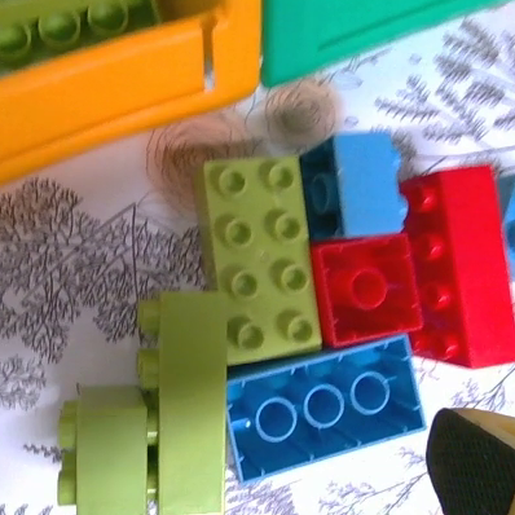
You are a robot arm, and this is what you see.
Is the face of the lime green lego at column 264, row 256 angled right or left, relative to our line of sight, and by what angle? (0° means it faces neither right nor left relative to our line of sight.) right by 17 degrees
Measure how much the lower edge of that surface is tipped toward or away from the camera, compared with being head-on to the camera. toward by 4 degrees
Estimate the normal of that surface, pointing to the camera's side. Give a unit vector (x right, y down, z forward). x=0.27, y=-0.06, z=-0.96
